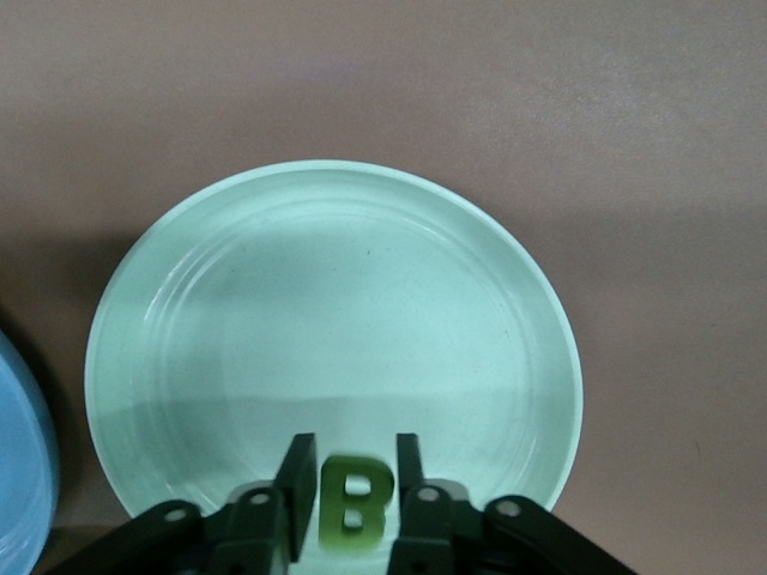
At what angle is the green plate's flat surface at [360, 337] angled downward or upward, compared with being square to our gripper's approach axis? Down by 5 deg.
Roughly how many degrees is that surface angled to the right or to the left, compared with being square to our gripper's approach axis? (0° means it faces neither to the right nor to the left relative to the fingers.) Left by 3 deg.
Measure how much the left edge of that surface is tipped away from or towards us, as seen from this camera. Away by 6 deg.
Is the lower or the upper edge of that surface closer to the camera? Upper.
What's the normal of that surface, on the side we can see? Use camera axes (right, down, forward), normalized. [-0.05, 0.19, -0.98]
